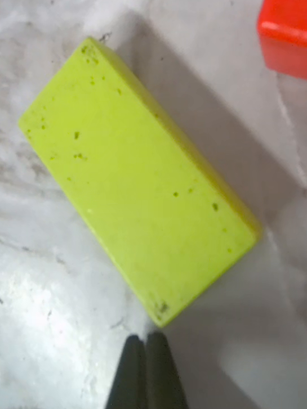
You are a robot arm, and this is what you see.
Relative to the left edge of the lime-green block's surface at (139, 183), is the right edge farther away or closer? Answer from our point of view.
Closer
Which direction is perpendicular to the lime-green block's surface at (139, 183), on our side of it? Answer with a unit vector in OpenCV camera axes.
x=-0.34, y=0.06, z=-0.94
